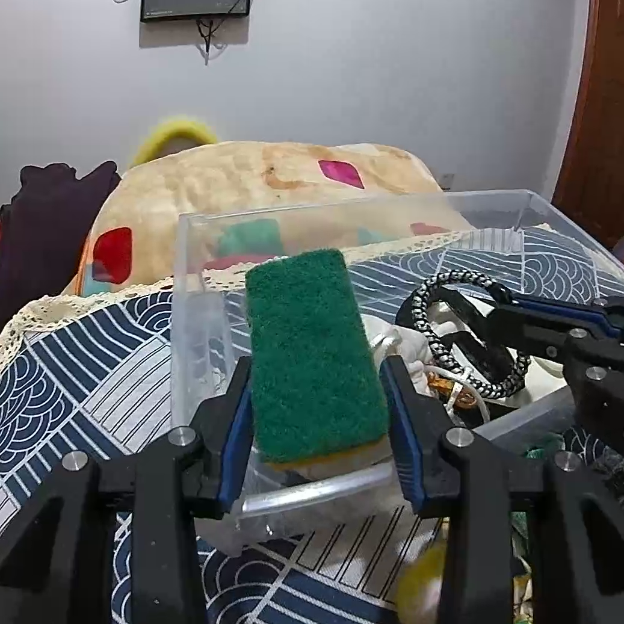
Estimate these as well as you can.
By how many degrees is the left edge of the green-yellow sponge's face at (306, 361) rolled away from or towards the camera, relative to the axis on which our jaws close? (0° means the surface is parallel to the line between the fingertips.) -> away by 6°
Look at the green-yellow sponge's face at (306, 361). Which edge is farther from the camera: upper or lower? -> upper
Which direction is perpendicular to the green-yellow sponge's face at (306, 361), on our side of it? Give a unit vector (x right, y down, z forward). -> [-0.11, -0.40, -0.91]
